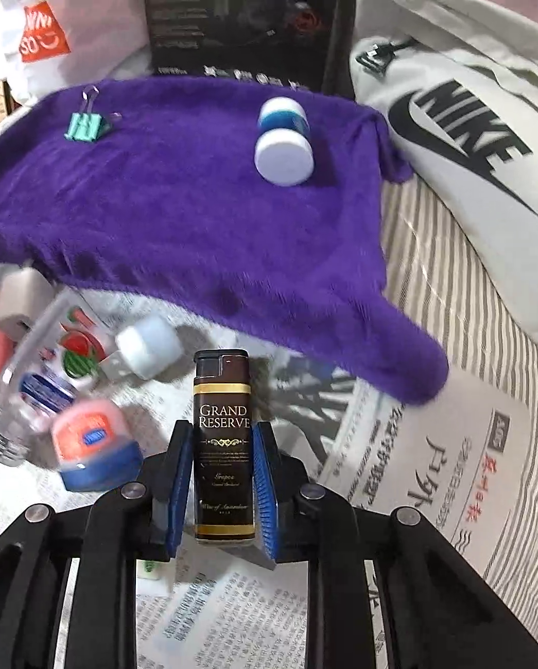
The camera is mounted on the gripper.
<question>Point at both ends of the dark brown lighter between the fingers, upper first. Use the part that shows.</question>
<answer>(x=218, y=349) and (x=227, y=545)</answer>
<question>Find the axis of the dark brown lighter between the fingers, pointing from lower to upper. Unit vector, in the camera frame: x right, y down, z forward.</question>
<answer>(-0.11, -0.88, 0.45)</answer>
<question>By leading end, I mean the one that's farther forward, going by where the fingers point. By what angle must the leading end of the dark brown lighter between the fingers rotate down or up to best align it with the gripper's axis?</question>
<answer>Turn it down by 50°</answer>
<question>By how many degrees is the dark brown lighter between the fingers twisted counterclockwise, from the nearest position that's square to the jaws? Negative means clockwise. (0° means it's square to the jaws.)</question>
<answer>4</answer>
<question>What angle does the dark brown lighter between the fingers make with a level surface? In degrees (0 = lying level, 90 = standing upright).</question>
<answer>4°</answer>
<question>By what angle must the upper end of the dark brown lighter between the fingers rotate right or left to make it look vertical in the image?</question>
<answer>Turn it right by 3°</answer>
